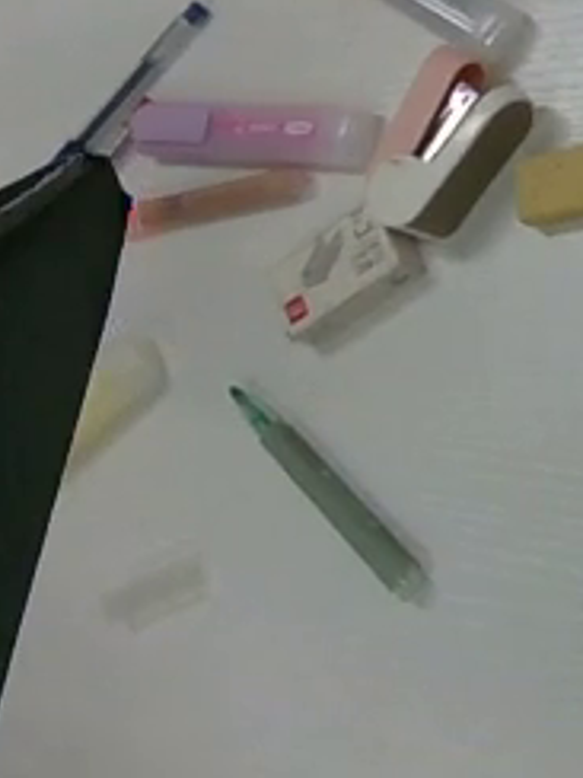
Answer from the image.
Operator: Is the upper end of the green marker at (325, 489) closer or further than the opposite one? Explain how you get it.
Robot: Ends: upper (233, 388); lower (421, 594)
Axis, lower to upper (right, down, forward): x=-0.59, y=-0.60, z=0.53
Result: further
